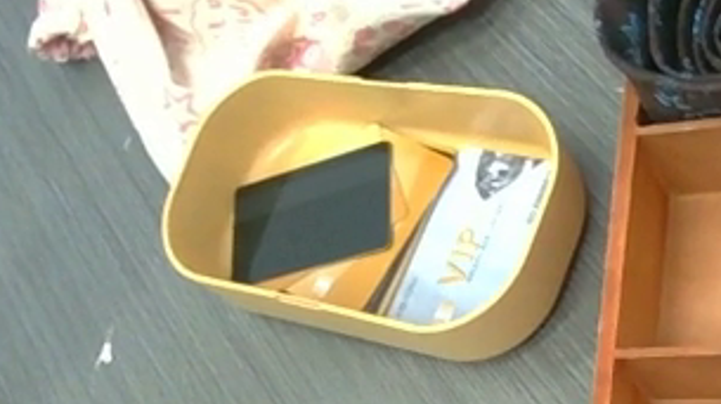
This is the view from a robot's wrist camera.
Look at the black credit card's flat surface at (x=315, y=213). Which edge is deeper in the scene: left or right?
left
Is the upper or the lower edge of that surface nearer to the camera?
lower
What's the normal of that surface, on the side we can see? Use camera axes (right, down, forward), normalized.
x=-0.52, y=-0.44, z=-0.73
